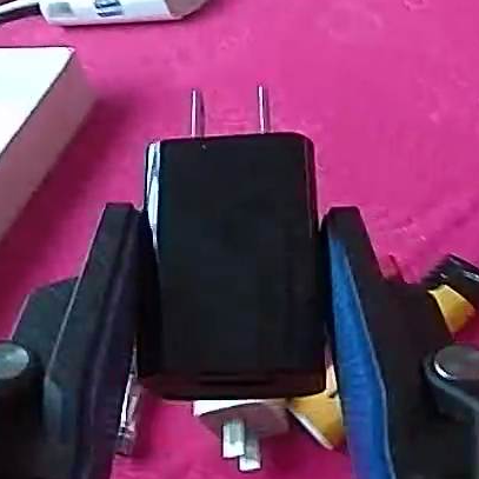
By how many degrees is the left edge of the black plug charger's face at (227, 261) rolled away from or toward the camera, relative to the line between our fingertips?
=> Away by 5°
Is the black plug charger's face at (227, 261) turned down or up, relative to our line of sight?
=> Up
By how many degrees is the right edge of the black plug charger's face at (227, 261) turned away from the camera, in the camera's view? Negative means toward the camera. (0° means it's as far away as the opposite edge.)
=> -5
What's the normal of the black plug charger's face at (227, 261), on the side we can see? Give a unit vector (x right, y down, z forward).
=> (-0.08, -0.34, -0.94)
